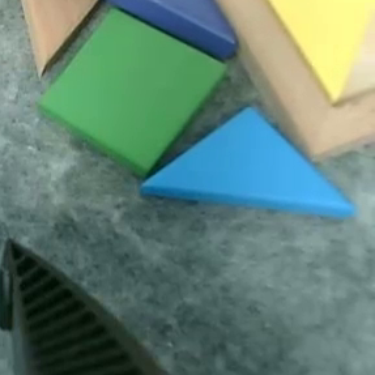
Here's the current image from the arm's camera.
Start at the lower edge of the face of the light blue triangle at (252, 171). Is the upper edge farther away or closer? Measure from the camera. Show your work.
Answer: Normal (right, down, forward): x=0.21, y=-0.22, z=-0.95
Result: Farther away.
